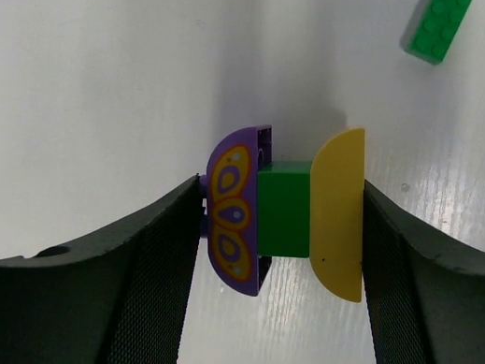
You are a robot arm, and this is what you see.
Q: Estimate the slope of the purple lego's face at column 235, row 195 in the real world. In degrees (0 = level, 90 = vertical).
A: 7°
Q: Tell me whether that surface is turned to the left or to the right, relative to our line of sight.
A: left
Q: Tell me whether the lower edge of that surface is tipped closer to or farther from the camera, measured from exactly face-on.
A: farther
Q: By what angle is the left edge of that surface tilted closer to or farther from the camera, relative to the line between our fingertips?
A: 11° farther
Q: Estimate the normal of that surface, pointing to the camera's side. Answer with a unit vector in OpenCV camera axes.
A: x=-0.33, y=0.12, z=-0.94
